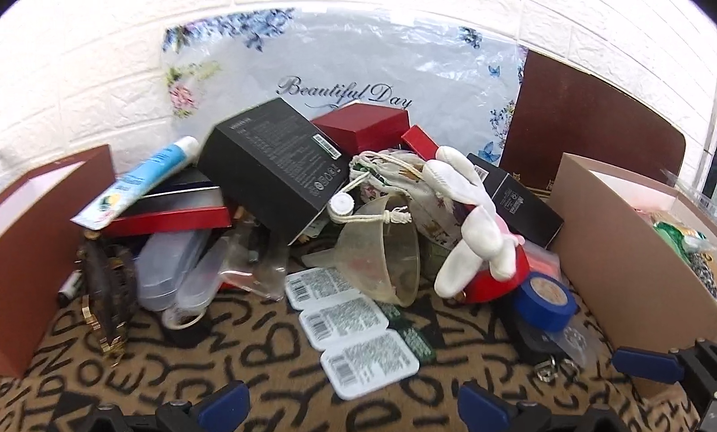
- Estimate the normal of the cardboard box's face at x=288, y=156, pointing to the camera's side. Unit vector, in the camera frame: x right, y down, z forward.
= (0.63, -0.56, -0.54)
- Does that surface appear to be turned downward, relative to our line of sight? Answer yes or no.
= No
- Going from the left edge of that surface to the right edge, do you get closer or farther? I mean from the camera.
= Farther
